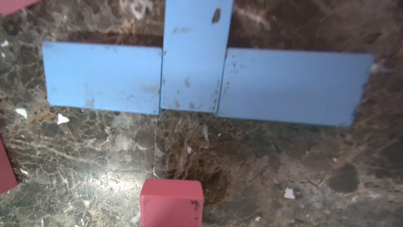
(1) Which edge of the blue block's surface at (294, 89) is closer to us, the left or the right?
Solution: the left edge
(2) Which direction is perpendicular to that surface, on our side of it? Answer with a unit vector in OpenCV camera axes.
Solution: x=0.10, y=0.08, z=-0.99
